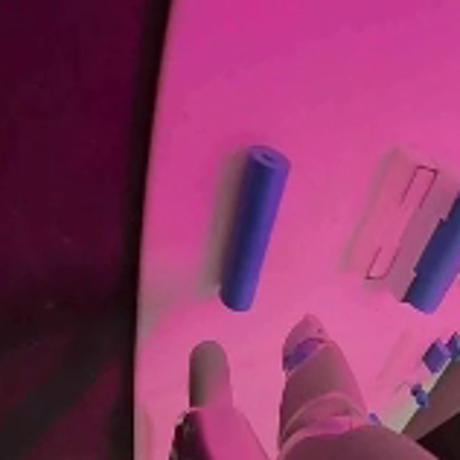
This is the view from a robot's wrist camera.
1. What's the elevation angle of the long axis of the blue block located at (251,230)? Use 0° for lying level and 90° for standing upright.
2°
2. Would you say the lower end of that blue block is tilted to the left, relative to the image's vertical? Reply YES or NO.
YES
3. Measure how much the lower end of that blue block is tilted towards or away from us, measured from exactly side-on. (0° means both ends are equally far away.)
31° away from us
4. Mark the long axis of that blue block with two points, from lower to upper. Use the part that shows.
(234,310) and (270,149)
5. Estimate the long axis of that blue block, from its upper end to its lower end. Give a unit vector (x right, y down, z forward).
[-0.19, 0.83, 0.52]
